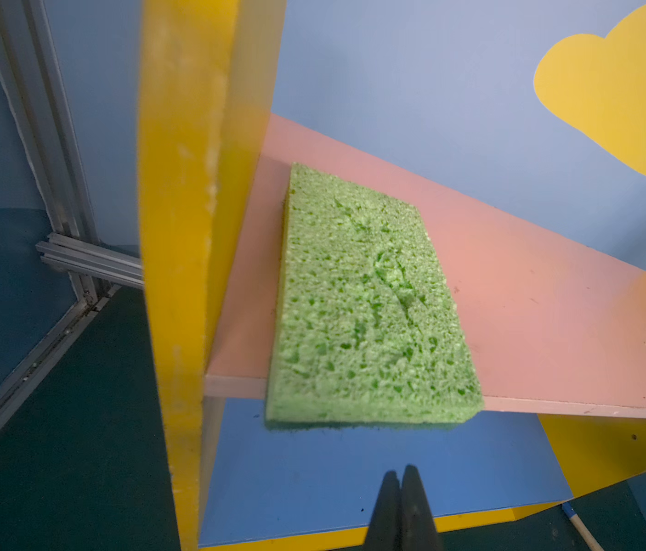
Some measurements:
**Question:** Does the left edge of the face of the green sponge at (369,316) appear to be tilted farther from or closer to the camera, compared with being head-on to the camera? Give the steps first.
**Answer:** Normal (right, down, forward): [0.28, -0.67, -0.68]
Result: closer to the camera

